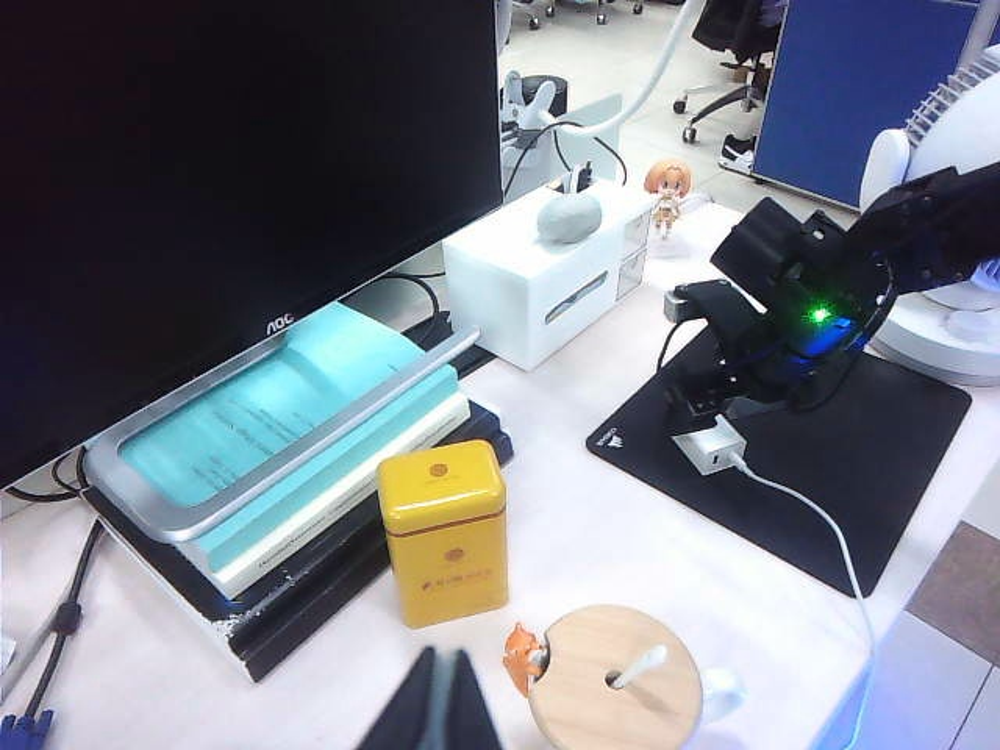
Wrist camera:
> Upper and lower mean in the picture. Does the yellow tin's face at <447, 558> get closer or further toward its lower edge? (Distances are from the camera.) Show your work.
Normal (right, down, forward): (0.23, 0.62, -0.75)
Result: further
